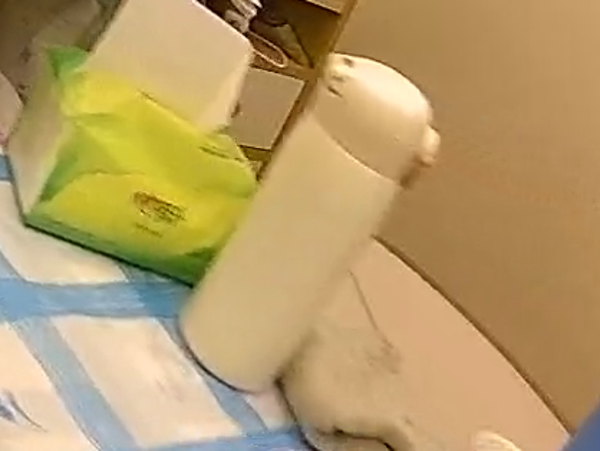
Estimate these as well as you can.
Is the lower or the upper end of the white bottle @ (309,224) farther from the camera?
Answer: The lower end
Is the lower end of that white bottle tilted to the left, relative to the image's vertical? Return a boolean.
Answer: True
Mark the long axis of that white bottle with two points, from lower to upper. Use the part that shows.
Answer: (215,375) and (391,68)
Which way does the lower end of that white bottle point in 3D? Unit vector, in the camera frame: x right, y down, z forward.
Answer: (-0.52, 0.79, 0.33)
